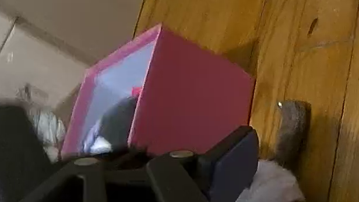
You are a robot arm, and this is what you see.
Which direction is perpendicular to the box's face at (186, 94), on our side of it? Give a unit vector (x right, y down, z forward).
x=0.53, y=-0.19, z=-0.83
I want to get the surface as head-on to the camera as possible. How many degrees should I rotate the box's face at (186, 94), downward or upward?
turn it 14 degrees downward
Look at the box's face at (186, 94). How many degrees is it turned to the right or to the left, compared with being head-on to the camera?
34 degrees to the right
